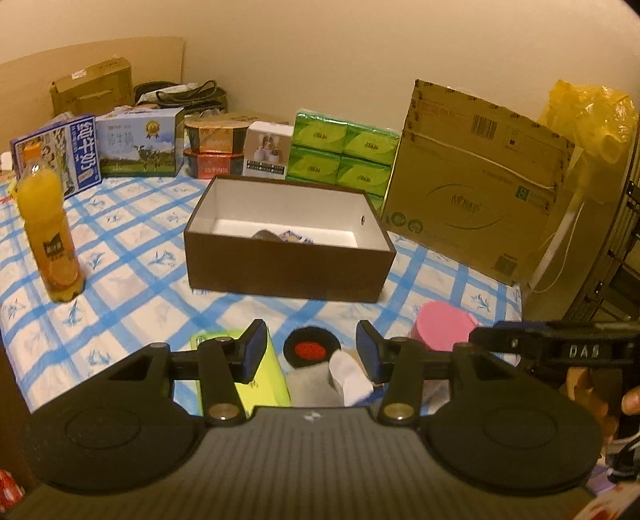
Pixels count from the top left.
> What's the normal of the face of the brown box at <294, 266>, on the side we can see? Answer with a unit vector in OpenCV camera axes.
[0.09, 0.62, -0.78]
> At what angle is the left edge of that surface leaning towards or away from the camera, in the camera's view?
1° towards the camera
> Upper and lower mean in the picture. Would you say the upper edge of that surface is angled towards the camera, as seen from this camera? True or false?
True
